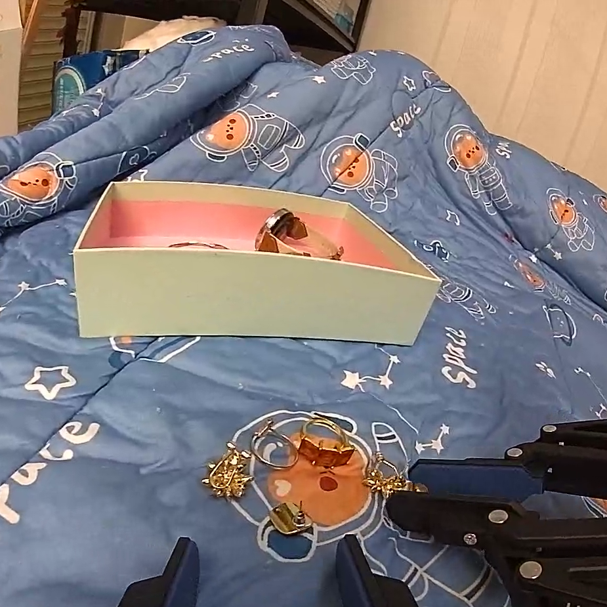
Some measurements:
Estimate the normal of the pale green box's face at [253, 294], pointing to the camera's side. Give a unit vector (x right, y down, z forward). x=0.28, y=0.50, z=-0.82
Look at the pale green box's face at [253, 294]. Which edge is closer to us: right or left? Left.
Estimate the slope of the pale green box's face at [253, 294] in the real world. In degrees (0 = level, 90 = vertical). 88 degrees.
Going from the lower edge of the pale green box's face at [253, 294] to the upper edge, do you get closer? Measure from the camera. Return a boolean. True
